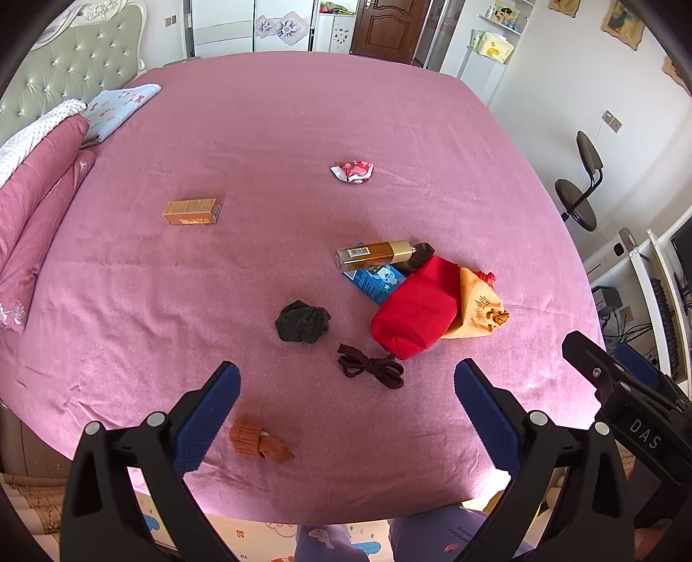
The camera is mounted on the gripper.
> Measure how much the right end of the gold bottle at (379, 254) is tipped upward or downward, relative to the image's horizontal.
Up by 10°.
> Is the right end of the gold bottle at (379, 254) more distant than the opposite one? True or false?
True.
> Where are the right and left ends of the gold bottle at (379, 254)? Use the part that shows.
(422, 247) and (335, 262)
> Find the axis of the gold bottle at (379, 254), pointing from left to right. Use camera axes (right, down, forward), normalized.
[0.93, -0.20, 0.31]
